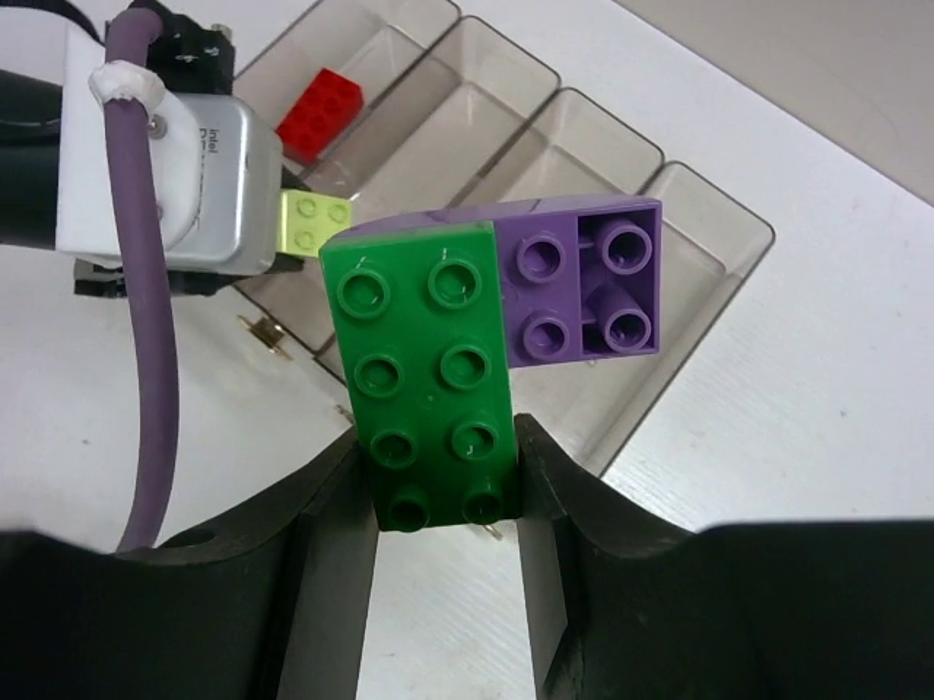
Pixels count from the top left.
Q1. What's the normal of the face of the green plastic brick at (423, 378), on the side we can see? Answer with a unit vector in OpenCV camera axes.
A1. x=0.04, y=0.35, z=-0.94

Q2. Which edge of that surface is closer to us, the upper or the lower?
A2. upper

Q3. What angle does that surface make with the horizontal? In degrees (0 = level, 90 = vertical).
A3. 34 deg

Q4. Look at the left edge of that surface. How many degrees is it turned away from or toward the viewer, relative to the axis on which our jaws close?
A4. 3 deg toward

